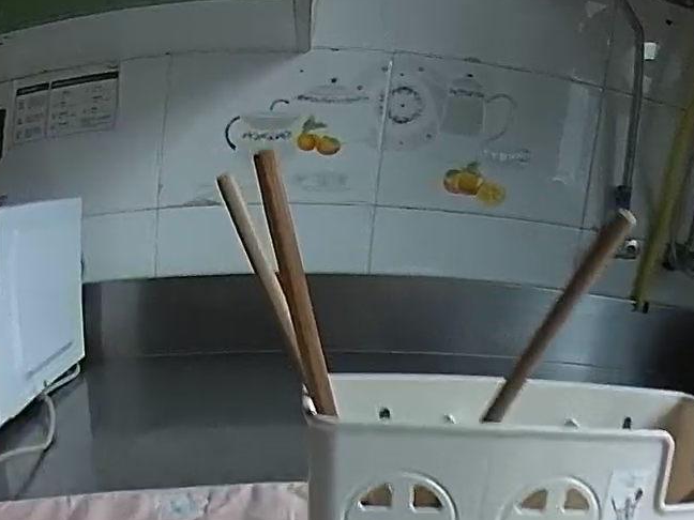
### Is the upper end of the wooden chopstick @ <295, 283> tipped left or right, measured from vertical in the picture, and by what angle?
Left by 13°

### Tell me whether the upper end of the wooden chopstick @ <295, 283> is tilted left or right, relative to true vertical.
Left

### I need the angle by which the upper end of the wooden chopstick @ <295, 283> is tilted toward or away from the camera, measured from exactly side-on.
Toward by 20°

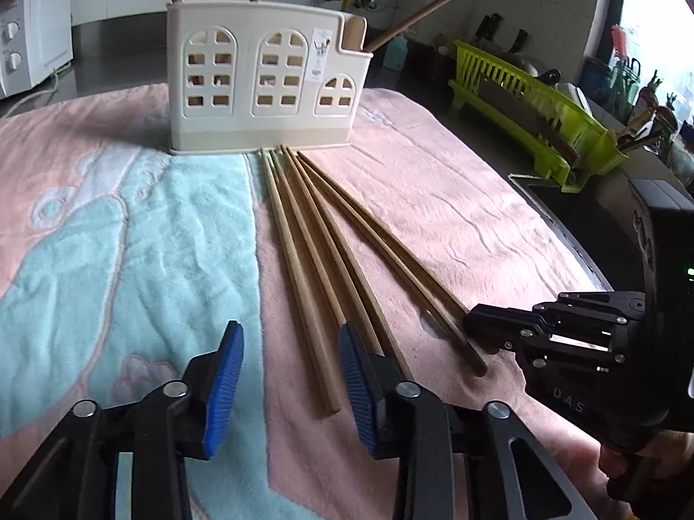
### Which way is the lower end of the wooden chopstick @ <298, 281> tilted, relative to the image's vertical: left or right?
Right

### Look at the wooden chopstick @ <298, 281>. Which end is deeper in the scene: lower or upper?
Upper

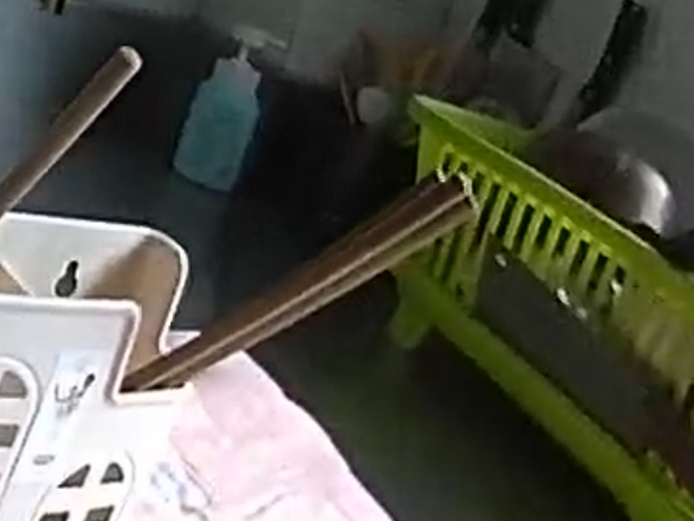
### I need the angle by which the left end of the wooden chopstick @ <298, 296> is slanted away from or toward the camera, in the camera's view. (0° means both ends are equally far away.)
Away by 7°

